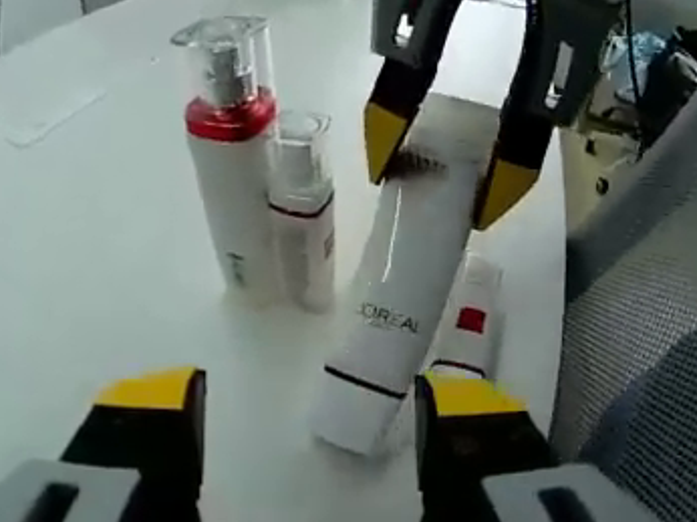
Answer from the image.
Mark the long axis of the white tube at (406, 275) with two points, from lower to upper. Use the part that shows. (343, 447) and (456, 98)
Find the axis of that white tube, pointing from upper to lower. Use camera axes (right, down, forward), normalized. (-0.32, 0.94, -0.10)
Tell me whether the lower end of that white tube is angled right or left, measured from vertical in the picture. left
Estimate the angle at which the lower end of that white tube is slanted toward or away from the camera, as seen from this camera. 8° toward
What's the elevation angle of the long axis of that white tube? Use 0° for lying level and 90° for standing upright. 35°
